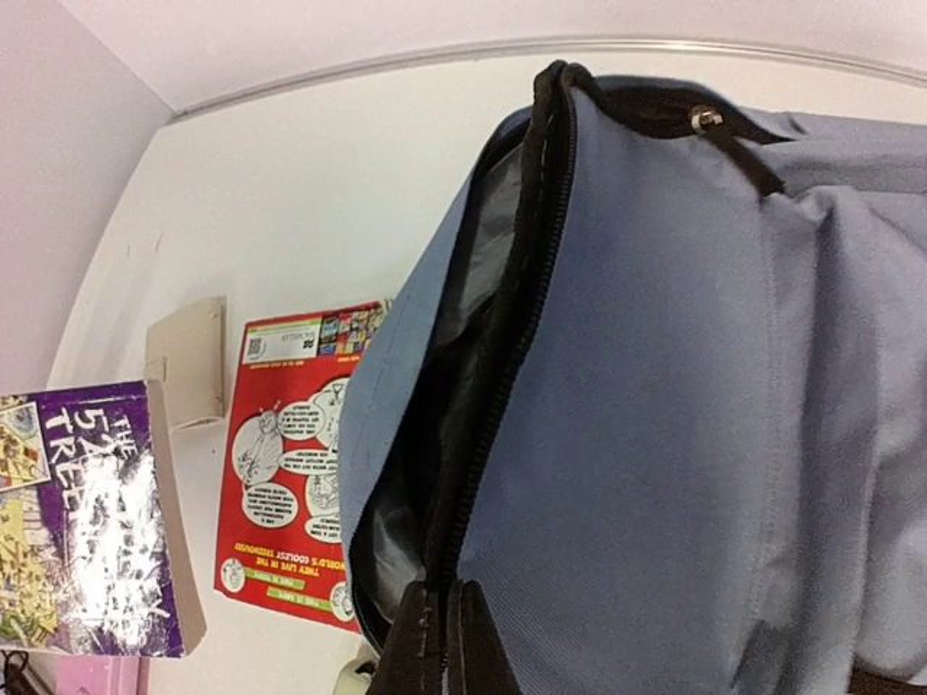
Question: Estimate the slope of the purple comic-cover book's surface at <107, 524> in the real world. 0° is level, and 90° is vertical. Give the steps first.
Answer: Normal (right, down, forward): [0.24, -0.23, -0.94]
Up: [-0.30, -0.34, -0.89]
Result: 32°.

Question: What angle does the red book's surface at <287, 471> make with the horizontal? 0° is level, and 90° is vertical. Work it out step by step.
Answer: Normal (right, down, forward): [-0.35, -0.33, -0.88]
Up: [-0.30, -0.34, -0.89]
Result: 3°.

